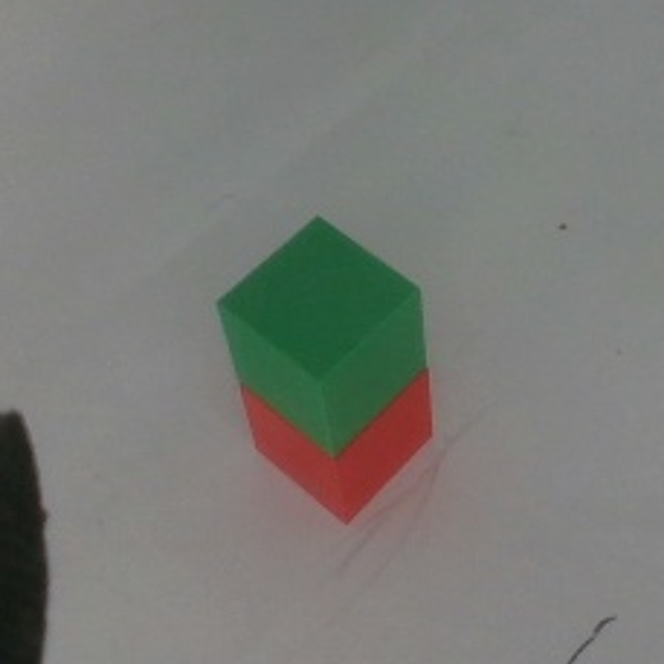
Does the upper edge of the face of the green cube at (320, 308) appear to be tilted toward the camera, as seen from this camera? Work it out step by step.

Normal (right, down, forward): x=-0.08, y=-0.50, z=-0.86
Result: nope

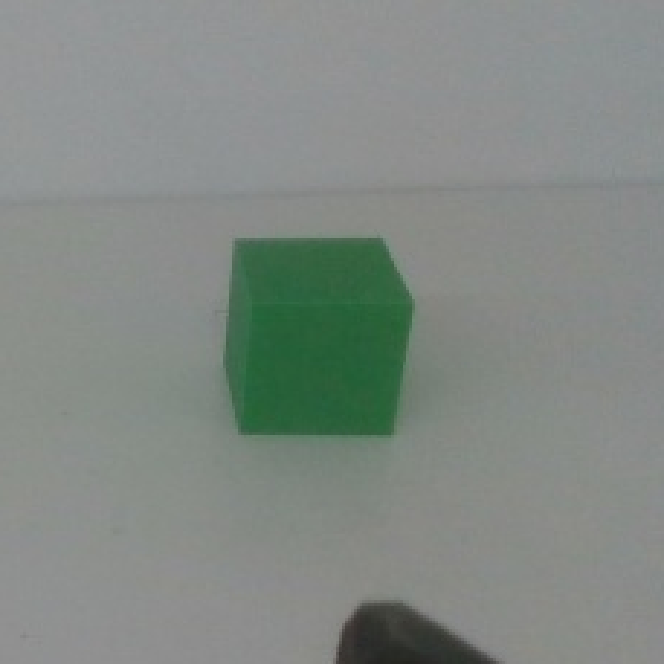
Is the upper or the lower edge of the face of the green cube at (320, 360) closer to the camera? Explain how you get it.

Normal (right, down, forward): x=0.12, y=0.44, z=-0.89
Result: upper

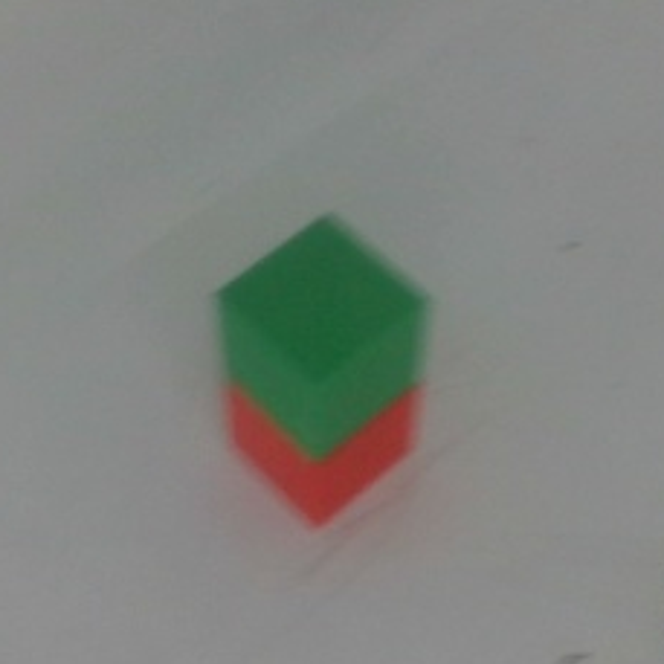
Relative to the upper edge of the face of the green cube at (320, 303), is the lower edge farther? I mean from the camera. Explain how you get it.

Normal (right, down, forward): x=0.04, y=-0.46, z=-0.89
Result: nope

